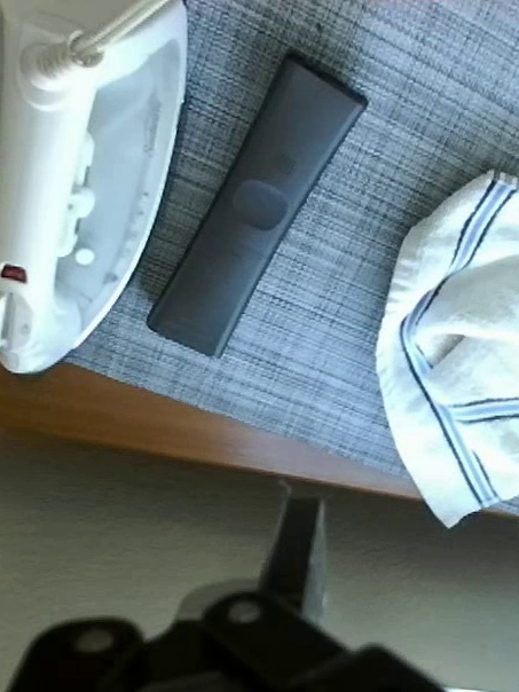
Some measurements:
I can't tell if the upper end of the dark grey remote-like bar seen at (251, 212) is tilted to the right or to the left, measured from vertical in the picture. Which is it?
right
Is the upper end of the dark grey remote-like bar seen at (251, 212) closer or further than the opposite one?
closer
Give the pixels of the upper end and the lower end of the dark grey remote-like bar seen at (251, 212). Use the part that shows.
(329, 74) and (177, 343)
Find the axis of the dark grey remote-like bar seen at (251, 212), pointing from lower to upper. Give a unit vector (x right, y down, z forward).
[0.47, -0.77, -0.43]
